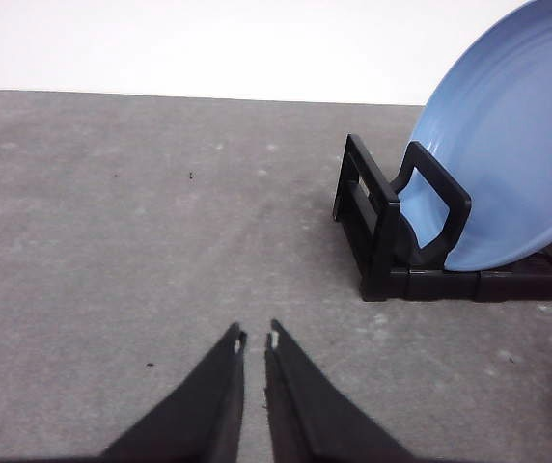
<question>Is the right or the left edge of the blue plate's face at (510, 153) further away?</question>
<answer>left</answer>
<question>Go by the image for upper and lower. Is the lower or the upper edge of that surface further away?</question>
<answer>upper</answer>
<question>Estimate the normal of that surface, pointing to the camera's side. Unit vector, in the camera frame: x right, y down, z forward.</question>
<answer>x=-0.90, y=-0.30, z=-0.31</answer>
